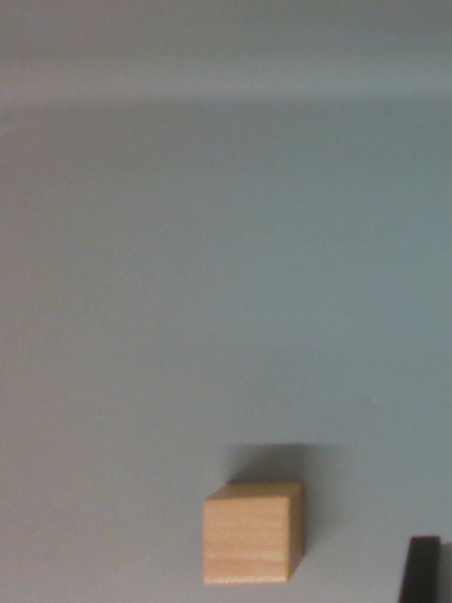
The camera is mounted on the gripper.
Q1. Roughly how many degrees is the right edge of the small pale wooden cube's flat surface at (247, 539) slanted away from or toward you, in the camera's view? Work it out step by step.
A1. Normal (right, down, forward): [-0.27, -0.03, -0.96]
Result: Toward by 14 degrees

